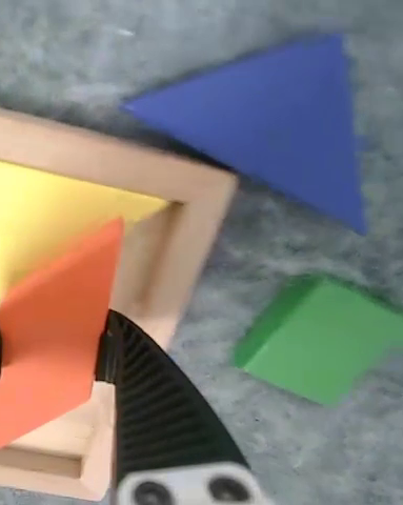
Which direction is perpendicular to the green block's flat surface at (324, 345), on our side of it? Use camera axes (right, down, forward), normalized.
x=0.26, y=0.44, z=-0.86
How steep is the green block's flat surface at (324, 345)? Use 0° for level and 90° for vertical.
3 deg
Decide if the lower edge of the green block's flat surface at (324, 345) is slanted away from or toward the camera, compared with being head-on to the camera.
Away
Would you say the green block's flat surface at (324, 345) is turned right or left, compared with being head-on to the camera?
Right
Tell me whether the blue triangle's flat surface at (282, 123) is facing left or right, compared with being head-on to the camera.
Right
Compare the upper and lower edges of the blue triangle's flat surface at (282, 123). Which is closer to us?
Upper
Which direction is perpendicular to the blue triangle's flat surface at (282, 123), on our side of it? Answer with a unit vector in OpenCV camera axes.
x=0.26, y=0.41, z=-0.87
